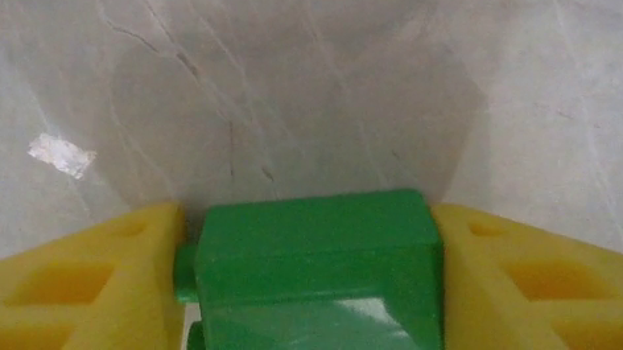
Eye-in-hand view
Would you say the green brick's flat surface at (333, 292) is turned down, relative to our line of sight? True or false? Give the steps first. Normal (right, down, forward): x=-0.01, y=0.50, z=-0.87
Result: True.
